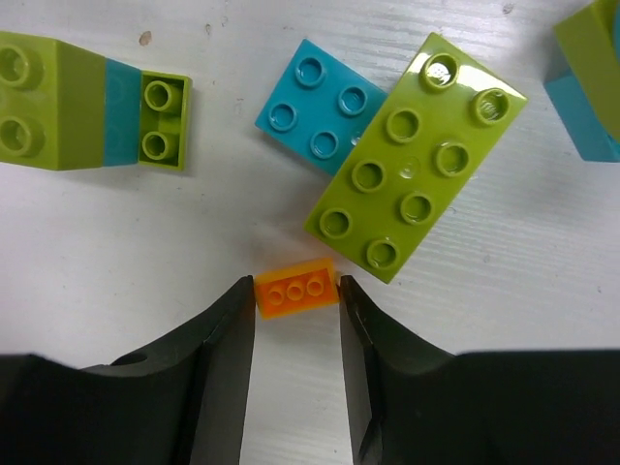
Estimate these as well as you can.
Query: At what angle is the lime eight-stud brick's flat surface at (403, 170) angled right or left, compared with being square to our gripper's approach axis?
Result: left by 9°
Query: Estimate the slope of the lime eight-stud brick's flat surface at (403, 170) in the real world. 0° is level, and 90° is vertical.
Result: 2°
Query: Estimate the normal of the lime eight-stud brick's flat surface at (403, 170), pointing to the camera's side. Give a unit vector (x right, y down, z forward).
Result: (-0.13, 0.22, -0.97)
